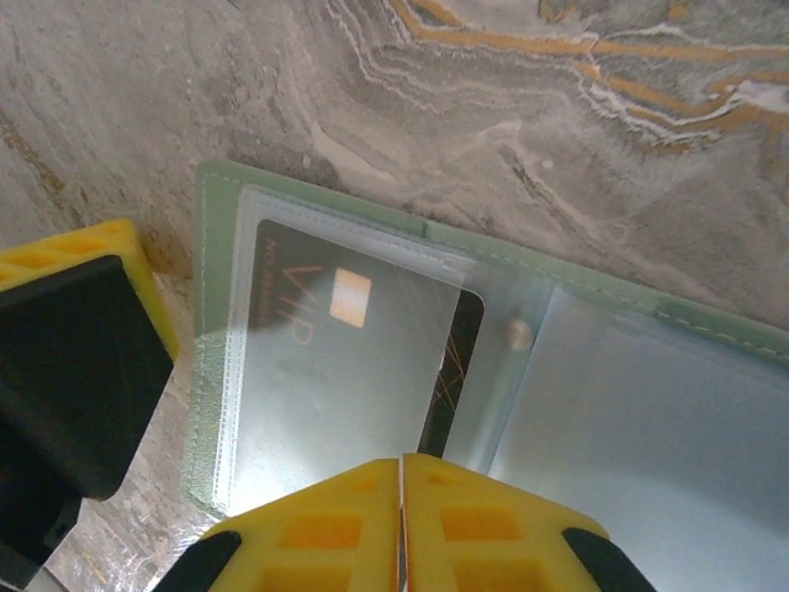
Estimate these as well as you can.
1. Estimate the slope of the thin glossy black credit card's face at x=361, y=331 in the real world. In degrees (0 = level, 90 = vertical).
0°
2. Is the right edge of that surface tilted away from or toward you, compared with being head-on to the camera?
Toward
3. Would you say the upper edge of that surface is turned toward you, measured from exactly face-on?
Yes
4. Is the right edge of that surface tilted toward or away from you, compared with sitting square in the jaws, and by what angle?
Toward by 27°
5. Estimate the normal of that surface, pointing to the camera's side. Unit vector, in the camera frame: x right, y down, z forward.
[-0.46, 0.21, -0.86]
